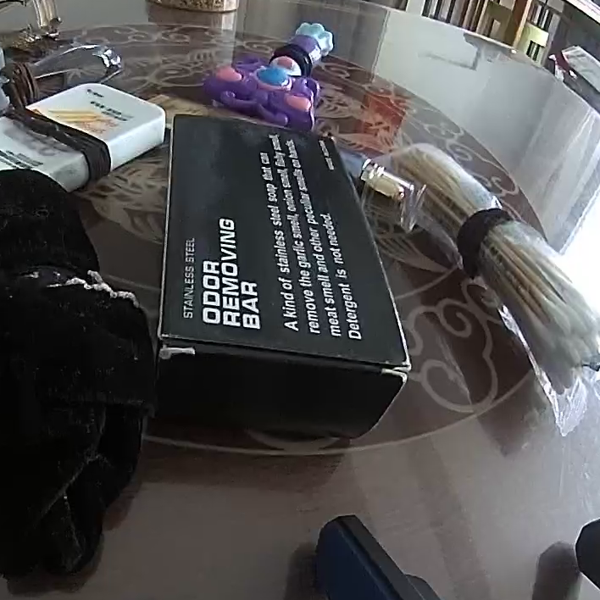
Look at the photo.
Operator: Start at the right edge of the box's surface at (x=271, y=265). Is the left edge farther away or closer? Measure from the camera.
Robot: Closer.
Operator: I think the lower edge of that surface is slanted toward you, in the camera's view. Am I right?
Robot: Yes.
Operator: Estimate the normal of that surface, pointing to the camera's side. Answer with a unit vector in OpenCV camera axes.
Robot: (0.29, -0.67, -0.68)
